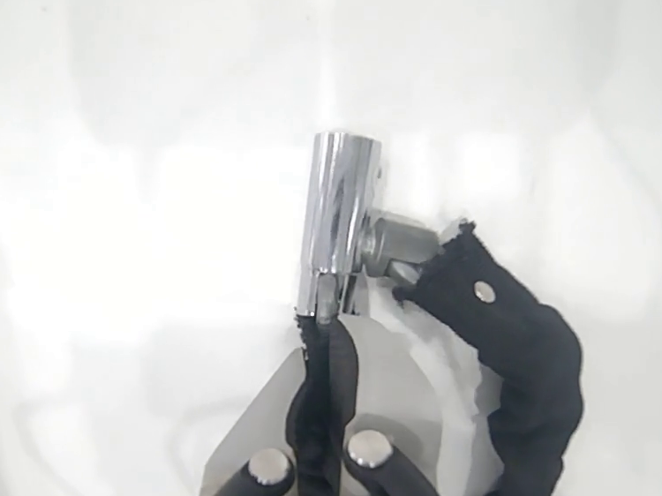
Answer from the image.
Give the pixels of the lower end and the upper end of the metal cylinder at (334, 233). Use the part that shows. (319, 323) and (350, 133)
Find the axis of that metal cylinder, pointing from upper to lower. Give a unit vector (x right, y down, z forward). [-0.16, 0.99, 0.05]
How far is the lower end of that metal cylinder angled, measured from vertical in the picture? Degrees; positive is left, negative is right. 9
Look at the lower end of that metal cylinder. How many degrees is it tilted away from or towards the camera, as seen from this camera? 1° away from the camera
